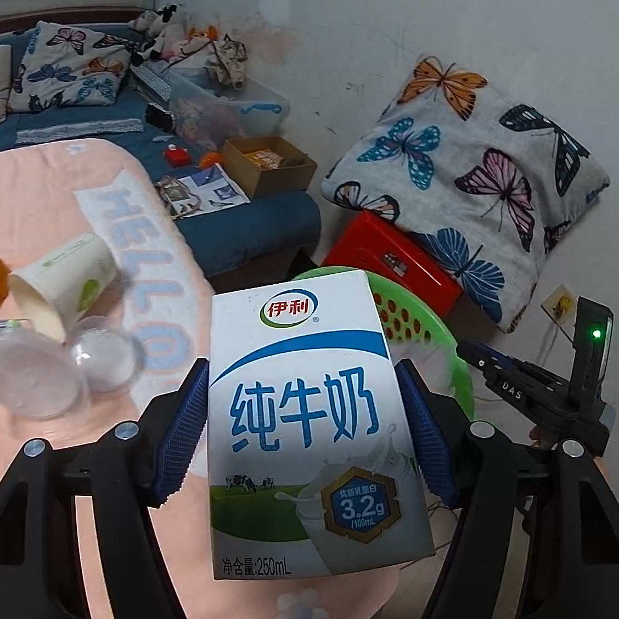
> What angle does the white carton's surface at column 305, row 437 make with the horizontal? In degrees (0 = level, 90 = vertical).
30°
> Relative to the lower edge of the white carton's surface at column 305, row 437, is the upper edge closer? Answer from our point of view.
No
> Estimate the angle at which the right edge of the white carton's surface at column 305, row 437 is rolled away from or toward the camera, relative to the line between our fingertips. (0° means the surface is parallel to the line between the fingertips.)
Toward the camera by 9°
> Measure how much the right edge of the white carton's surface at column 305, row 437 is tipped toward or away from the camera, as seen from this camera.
Toward the camera by 8°
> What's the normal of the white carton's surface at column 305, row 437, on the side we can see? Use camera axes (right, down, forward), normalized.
(-0.13, -0.57, -0.81)
